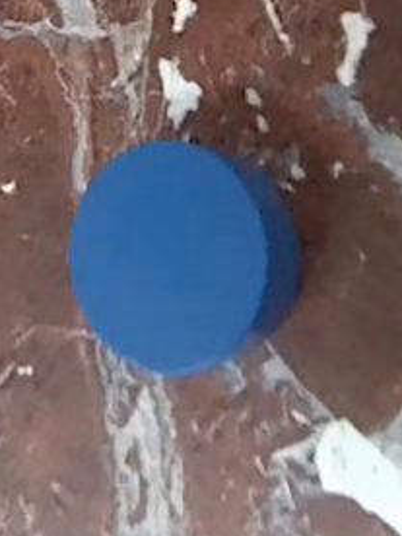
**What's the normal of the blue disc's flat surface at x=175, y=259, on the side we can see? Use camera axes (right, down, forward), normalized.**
(-0.35, 0.03, -0.94)

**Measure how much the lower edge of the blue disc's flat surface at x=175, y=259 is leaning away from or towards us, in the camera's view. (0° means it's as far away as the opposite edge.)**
2° away.

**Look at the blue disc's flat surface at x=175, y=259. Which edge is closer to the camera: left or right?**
Right.

